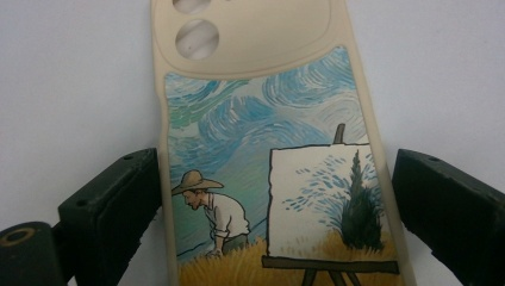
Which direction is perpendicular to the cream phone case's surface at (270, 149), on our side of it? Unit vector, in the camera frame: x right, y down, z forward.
[-0.07, -0.24, -0.97]
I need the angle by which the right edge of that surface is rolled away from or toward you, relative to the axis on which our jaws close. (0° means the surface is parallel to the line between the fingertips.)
4 deg toward me
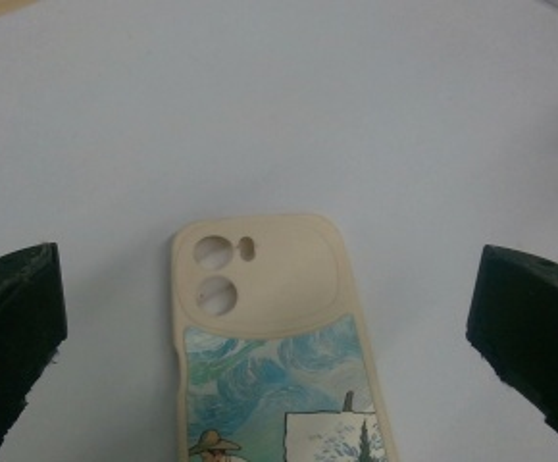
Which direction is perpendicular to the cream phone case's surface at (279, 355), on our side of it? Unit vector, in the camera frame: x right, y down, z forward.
[0.15, -0.51, -0.85]
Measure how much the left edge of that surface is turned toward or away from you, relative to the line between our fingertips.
3 deg toward me
